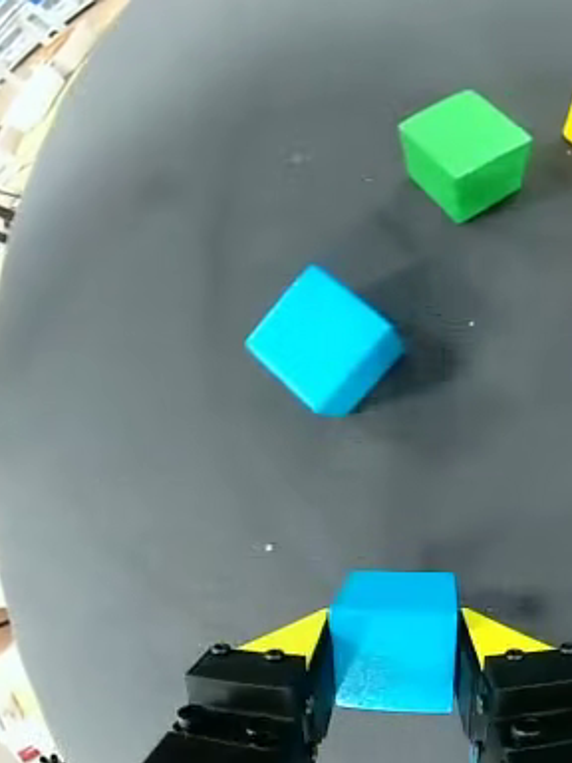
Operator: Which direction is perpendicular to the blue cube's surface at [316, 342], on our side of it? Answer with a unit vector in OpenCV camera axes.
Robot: (-0.40, -0.11, -0.91)
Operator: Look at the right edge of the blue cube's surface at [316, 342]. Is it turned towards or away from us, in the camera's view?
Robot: towards us
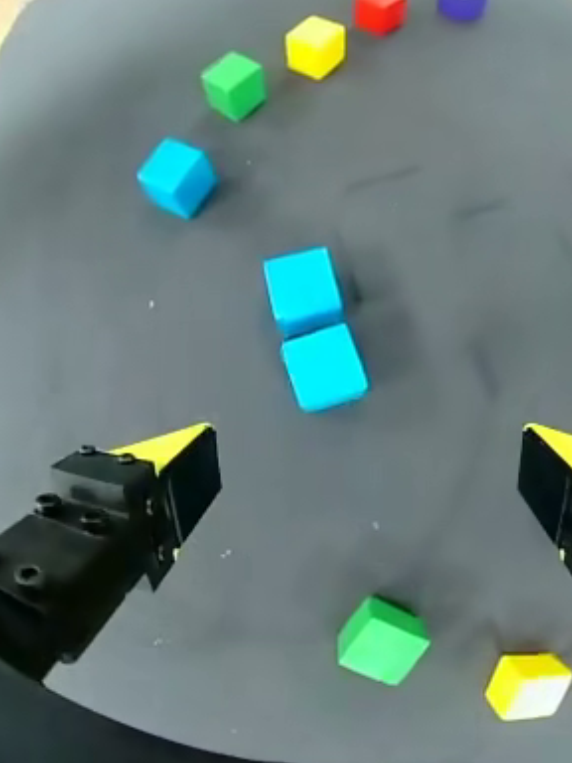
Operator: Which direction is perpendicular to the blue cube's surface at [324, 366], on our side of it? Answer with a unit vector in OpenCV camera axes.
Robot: (-0.13, -0.12, -0.98)
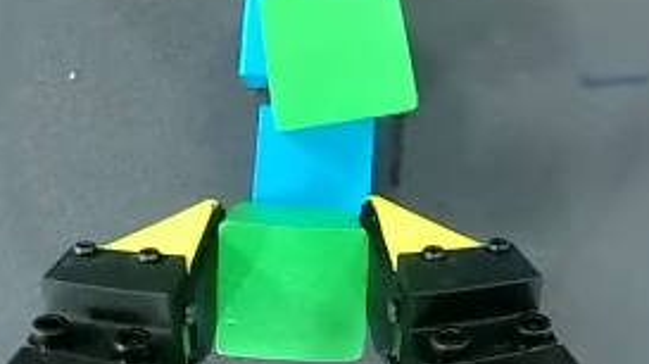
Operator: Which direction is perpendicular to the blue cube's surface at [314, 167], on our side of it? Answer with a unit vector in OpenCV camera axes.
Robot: (0.03, 0.09, -1.00)
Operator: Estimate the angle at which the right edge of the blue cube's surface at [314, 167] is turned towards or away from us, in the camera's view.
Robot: 1 degree away from us
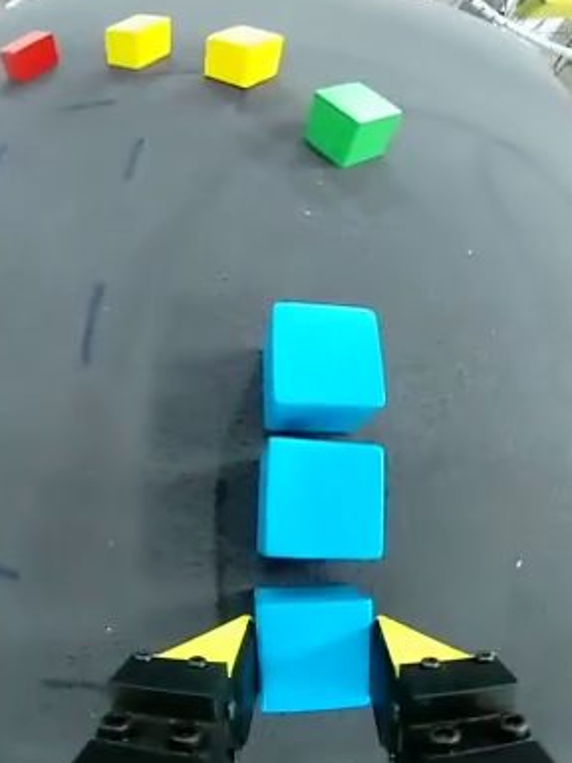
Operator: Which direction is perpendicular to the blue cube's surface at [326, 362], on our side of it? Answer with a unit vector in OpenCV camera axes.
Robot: (0.13, -0.36, -0.93)
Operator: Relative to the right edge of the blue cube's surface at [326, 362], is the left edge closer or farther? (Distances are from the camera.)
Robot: closer
